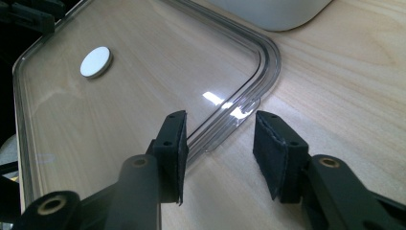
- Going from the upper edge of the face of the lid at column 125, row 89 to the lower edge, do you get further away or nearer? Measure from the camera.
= nearer
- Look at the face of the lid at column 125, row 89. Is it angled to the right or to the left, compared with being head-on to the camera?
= to the left
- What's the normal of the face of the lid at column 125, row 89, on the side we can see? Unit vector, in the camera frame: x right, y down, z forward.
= (-0.39, -0.43, -0.81)
